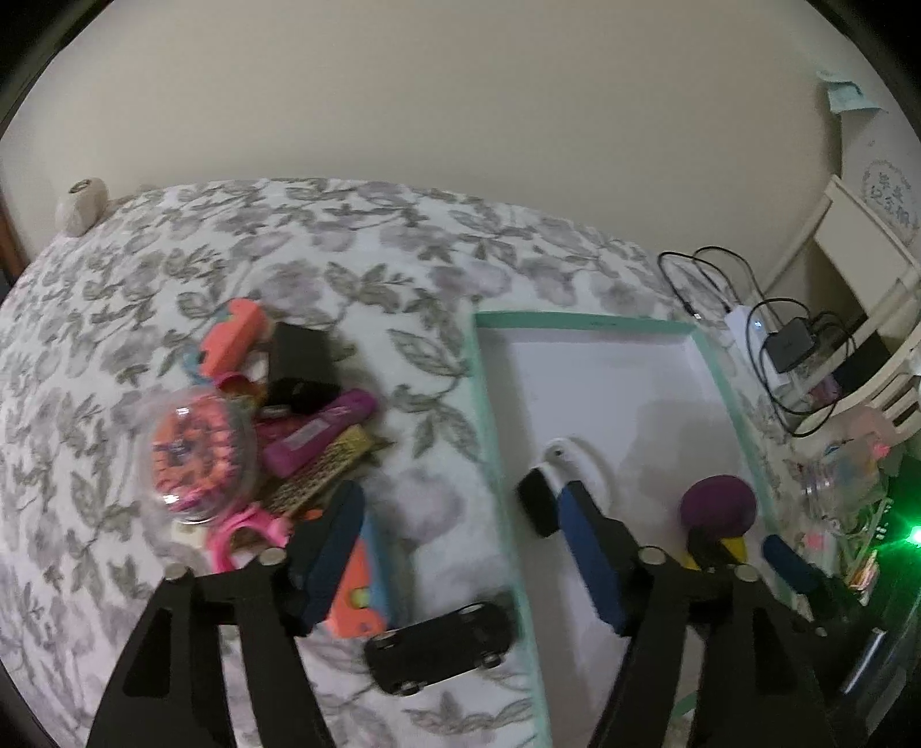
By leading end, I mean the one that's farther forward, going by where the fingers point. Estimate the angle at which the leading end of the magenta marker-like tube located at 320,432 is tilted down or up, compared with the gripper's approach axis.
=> up by 16 deg
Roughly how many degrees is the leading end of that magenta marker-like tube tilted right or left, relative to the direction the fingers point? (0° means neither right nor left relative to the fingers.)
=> right by 28 deg
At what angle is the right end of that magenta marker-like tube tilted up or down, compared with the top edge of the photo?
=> up by 38 deg
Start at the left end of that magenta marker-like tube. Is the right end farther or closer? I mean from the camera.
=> farther
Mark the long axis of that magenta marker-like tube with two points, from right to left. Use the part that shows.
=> 370,392 and 270,472
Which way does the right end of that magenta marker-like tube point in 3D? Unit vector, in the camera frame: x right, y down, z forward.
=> x=0.44, y=-0.42, z=0.80
